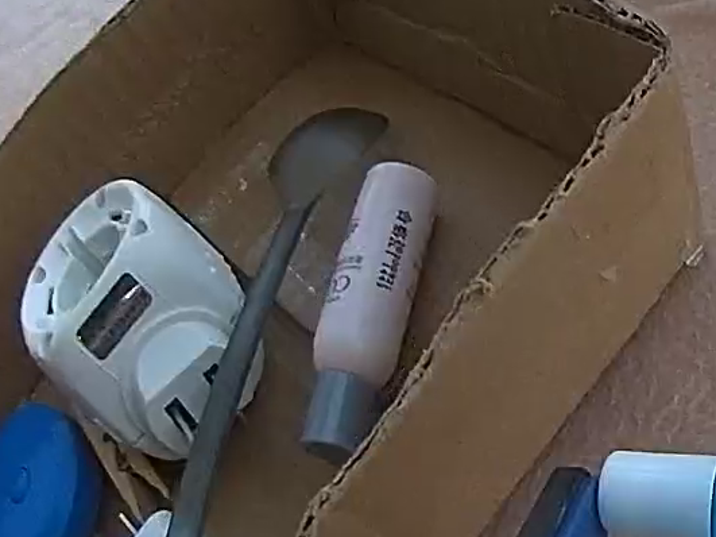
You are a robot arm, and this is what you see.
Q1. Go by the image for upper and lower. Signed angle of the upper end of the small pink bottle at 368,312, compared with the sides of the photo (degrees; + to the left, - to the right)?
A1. -14

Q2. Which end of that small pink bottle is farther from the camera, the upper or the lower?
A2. upper

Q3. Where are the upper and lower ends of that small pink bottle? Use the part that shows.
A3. 410,165 and 334,461

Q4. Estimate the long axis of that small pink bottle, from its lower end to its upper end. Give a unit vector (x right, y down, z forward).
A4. [0.26, -0.88, 0.40]

